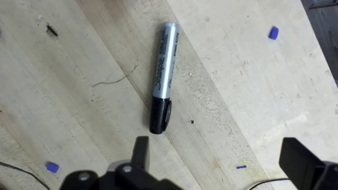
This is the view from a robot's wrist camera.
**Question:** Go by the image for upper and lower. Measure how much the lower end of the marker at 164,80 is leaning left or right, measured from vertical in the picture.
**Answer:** left by 6 deg

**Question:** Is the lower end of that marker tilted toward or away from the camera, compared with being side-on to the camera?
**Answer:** away

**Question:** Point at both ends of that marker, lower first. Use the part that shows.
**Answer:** 158,134 and 170,22

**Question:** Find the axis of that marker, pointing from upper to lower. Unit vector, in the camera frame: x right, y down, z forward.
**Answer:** [-0.11, 0.98, 0.19]

